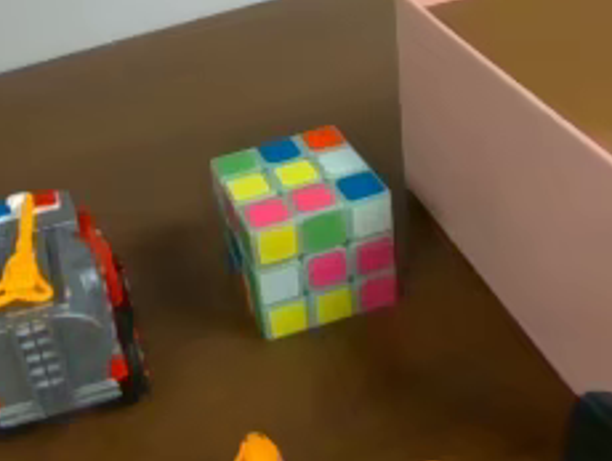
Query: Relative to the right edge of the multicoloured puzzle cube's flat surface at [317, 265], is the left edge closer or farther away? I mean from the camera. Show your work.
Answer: Normal (right, down, forward): [0.32, 0.56, -0.76]
Result: closer
